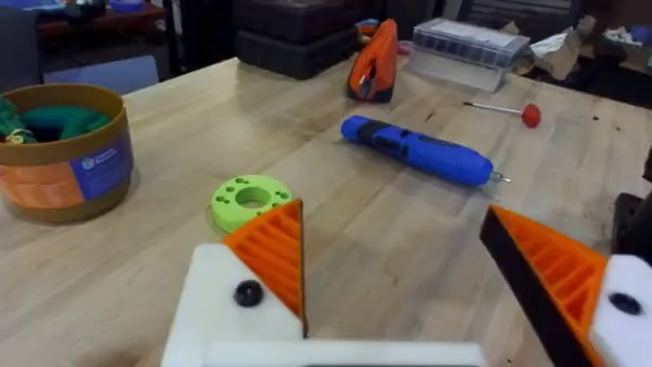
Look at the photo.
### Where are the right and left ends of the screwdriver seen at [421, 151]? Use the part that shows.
[510, 182] and [342, 122]

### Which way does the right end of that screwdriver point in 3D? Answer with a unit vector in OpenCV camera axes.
x=0.83, y=0.38, z=-0.41

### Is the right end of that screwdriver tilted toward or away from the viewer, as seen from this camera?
Toward

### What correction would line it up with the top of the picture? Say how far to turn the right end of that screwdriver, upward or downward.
Turn it 20 deg up

